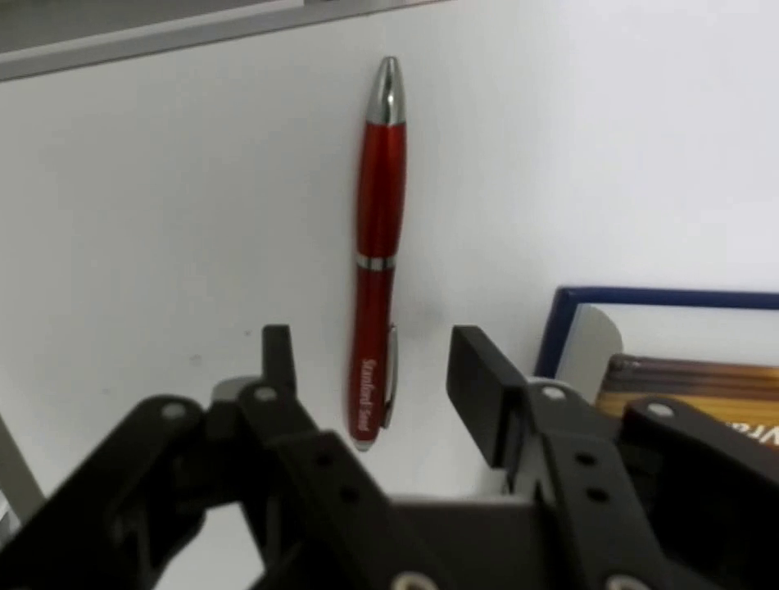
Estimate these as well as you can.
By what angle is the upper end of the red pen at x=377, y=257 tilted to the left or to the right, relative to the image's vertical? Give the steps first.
Ends: upper x=389, y=56; lower x=365, y=449
Result: 3° right
